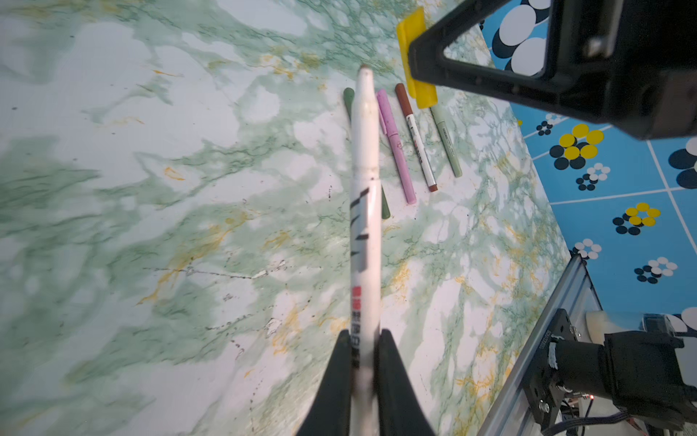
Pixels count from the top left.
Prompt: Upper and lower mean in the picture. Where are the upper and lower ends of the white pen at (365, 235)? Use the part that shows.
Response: (367, 65) and (365, 435)

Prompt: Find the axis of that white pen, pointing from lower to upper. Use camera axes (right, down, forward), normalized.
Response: (0.00, -0.98, -0.18)

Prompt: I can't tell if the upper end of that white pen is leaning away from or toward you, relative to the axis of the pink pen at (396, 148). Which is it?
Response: toward

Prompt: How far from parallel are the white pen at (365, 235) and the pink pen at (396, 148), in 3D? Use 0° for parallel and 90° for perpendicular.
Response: 21°

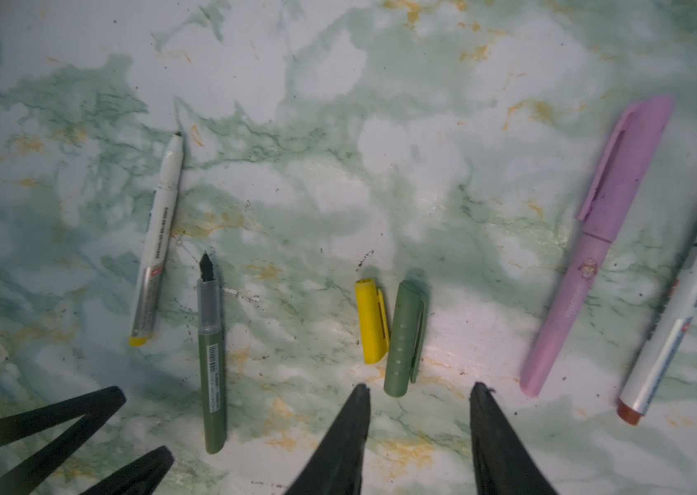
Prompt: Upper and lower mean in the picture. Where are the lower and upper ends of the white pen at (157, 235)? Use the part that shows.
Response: (136, 346) and (178, 131)

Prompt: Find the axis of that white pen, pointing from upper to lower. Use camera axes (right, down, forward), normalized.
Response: (-0.30, 0.91, 0.29)

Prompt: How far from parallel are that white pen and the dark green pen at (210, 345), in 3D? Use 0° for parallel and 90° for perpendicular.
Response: 17°

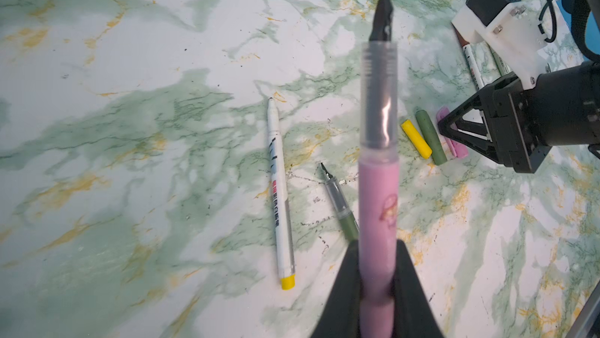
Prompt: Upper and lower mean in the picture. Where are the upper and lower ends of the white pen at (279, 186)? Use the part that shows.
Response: (271, 97) and (287, 289)

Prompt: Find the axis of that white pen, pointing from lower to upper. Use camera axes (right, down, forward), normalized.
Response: (-0.14, -0.98, 0.11)

